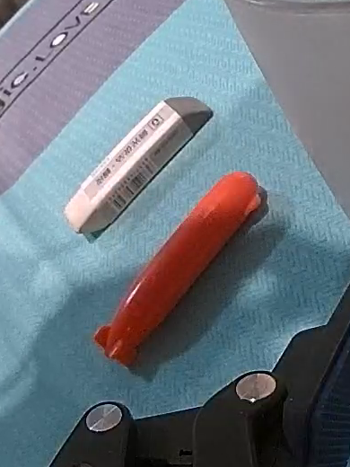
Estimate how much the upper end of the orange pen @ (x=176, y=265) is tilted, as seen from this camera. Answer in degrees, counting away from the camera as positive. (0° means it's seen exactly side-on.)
0

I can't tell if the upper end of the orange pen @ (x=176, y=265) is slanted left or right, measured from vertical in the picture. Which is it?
Right.

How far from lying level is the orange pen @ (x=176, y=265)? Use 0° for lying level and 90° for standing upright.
1 degree.

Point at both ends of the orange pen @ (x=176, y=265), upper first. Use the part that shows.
(x=251, y=176) and (x=107, y=356)

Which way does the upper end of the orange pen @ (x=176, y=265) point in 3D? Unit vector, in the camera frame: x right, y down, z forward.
x=0.67, y=-0.74, z=0.04

